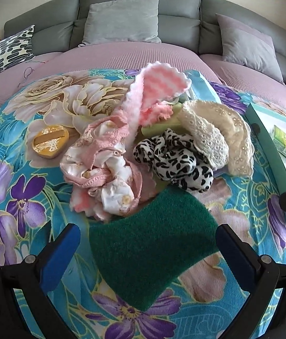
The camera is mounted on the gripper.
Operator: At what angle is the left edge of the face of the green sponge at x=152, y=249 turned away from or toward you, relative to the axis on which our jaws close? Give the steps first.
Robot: Normal (right, down, forward): [0.06, -0.62, -0.79]
Line between the fingertips: [1.00, 0.01, -0.01]
Result: 3° toward me
